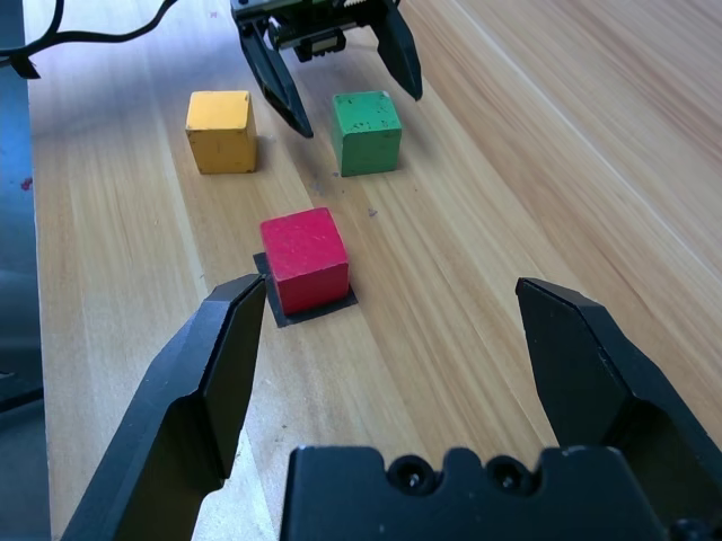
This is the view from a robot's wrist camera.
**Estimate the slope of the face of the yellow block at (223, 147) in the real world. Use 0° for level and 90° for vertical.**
87°

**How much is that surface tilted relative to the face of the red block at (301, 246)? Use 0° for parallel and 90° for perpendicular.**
88°

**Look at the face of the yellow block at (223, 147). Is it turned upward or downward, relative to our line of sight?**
downward

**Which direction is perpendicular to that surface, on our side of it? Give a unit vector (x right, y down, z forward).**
(0.16, 0.82, -0.54)

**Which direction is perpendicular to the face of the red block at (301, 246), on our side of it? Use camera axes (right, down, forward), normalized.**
(0.06, -0.53, -0.85)

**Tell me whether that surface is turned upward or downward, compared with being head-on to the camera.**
upward

